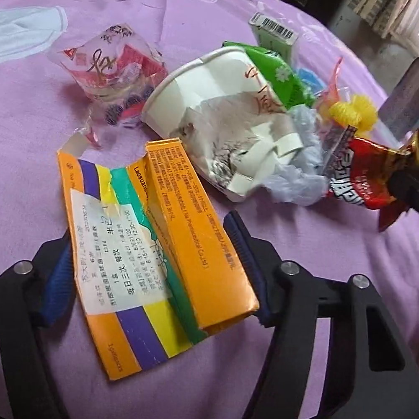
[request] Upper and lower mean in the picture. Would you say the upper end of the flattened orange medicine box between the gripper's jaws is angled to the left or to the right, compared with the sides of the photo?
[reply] Left.
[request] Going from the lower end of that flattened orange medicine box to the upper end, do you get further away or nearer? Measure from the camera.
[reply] Further away.
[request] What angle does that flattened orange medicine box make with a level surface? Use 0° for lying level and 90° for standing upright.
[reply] 17°.
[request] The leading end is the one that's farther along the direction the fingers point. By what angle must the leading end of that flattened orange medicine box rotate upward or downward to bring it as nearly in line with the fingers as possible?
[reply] Turn it down by 21°.
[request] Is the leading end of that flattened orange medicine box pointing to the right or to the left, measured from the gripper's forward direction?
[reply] Left.
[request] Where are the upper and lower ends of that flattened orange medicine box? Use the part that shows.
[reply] (157, 138) and (230, 327)
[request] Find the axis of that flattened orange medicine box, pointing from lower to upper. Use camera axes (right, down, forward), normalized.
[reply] x=-0.35, y=-0.73, z=0.58
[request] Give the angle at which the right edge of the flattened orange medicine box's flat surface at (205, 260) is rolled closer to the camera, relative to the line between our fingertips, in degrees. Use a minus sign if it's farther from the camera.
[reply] 6
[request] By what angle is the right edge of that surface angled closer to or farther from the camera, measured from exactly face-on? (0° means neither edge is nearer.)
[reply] Farther by 3°.
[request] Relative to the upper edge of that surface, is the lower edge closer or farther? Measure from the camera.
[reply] Closer.
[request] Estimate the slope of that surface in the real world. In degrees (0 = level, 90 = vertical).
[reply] 23°.
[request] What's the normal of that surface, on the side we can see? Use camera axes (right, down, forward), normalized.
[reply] x=0.04, y=-0.64, z=-0.76
